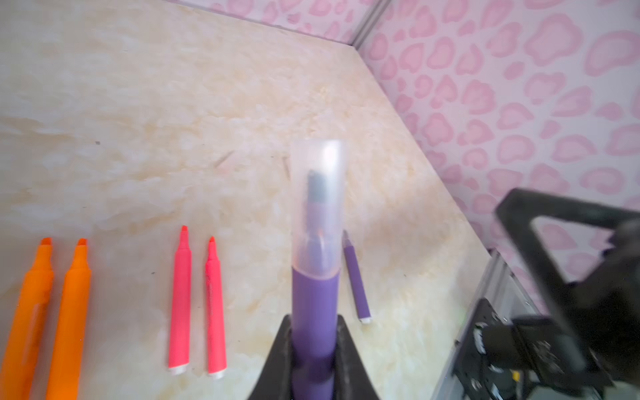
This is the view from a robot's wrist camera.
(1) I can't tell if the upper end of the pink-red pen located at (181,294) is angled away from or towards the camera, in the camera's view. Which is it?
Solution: Away from the camera
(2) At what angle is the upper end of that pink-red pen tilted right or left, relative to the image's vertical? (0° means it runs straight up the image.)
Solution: Right by 2°
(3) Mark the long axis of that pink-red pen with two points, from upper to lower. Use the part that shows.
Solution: (184,226) and (178,374)
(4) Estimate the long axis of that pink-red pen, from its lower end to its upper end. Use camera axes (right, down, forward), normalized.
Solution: (-0.20, -0.90, 0.40)
